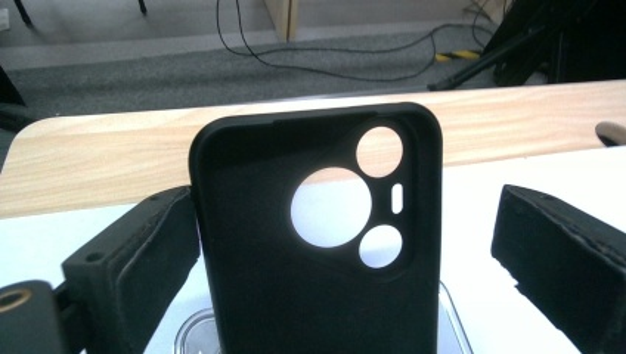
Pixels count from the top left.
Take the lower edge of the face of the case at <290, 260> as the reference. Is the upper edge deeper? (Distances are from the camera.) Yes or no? No.
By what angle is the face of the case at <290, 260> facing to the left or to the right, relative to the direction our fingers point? To the right by 5 deg.
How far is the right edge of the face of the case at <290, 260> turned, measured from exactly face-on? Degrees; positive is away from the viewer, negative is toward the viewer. 1
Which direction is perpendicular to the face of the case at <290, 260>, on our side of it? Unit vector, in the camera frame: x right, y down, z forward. (0.08, 0.25, -0.96)
